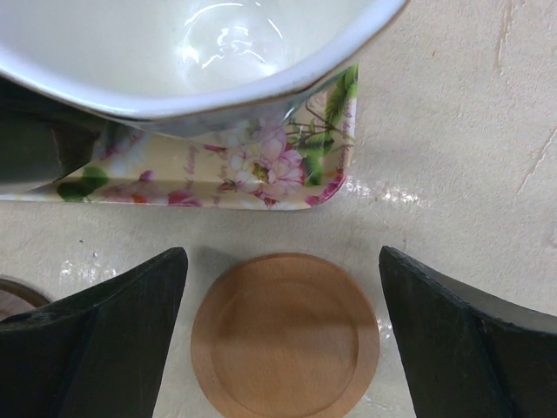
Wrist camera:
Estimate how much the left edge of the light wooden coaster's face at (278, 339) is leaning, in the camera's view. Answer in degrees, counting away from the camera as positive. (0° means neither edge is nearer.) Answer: 0
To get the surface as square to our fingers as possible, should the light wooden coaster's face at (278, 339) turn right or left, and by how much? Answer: Turn it left by 1 degree
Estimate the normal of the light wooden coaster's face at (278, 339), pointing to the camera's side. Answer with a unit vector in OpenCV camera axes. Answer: (-0.01, 0.07, -1.00)
